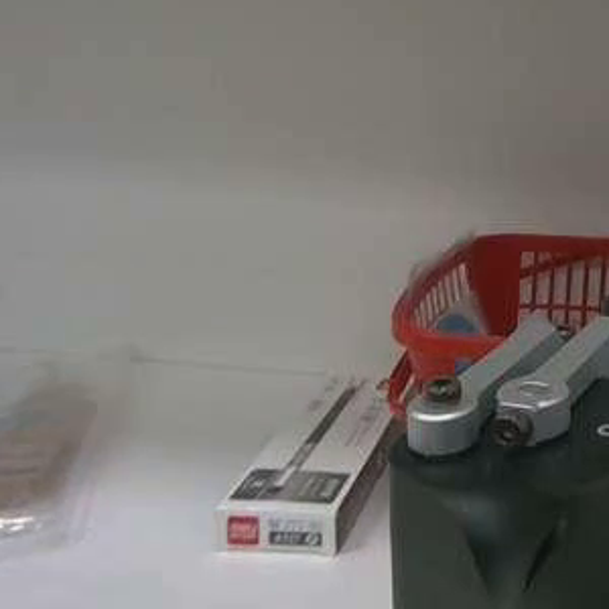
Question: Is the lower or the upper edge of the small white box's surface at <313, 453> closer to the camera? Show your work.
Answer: Normal (right, down, forward): (-0.03, -0.94, -0.35)
Result: Lower

